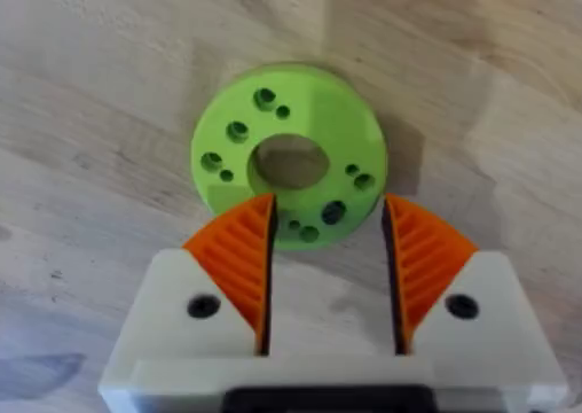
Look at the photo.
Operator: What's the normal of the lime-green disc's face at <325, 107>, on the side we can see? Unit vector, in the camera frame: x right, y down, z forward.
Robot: [-0.07, 0.51, -0.86]
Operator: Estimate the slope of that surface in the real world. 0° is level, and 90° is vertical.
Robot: 1 degree
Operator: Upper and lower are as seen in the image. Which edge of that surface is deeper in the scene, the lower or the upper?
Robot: the lower edge
